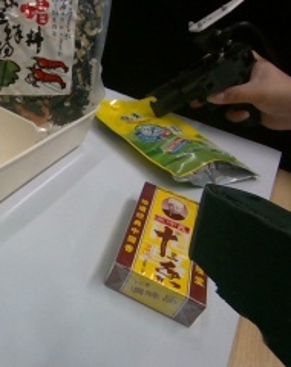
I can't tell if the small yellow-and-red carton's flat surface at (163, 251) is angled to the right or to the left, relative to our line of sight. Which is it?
to the right
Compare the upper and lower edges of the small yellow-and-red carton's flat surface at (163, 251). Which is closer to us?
the lower edge
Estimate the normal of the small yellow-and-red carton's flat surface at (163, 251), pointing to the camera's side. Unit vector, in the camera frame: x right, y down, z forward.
(0.37, -0.79, -0.49)
